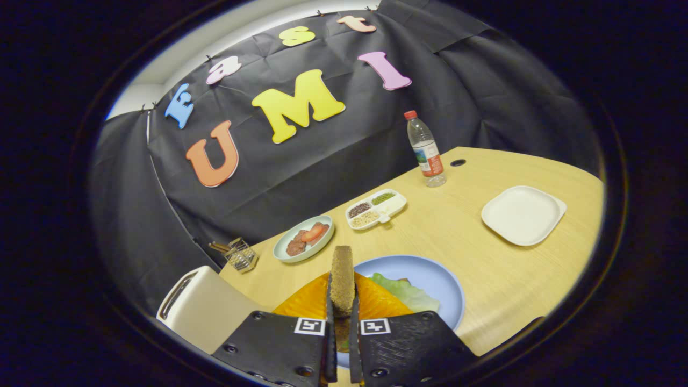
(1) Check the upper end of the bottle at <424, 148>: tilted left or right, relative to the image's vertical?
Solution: left
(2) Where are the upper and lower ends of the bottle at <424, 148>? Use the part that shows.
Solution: <409, 111> and <436, 186>
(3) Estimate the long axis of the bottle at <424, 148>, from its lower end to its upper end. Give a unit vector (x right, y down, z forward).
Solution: [-0.37, -0.90, -0.24]
